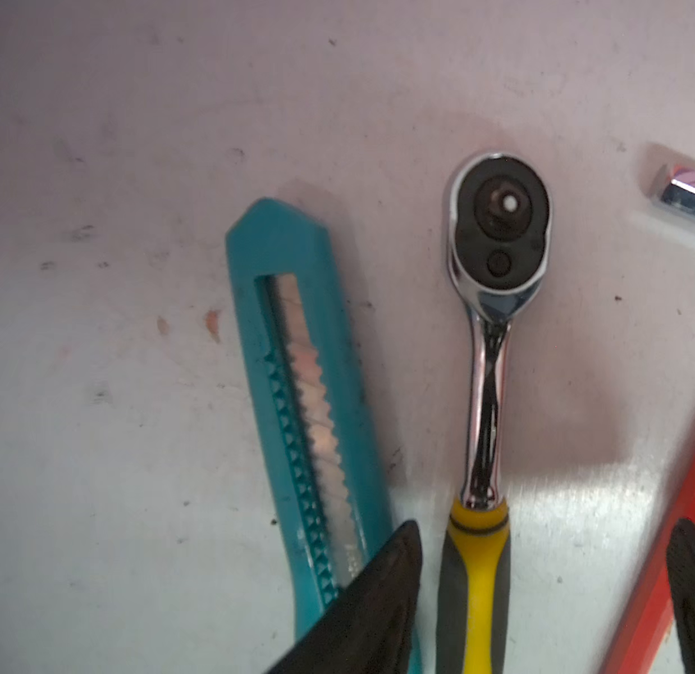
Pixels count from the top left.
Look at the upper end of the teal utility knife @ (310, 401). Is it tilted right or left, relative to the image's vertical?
Left
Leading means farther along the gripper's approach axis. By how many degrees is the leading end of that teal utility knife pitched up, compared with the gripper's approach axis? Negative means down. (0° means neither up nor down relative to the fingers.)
73
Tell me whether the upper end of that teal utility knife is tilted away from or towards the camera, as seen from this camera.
Towards
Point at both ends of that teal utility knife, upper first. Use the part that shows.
(268, 199) and (353, 610)
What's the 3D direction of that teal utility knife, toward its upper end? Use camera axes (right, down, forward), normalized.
x=-0.18, y=-0.98, z=-0.11
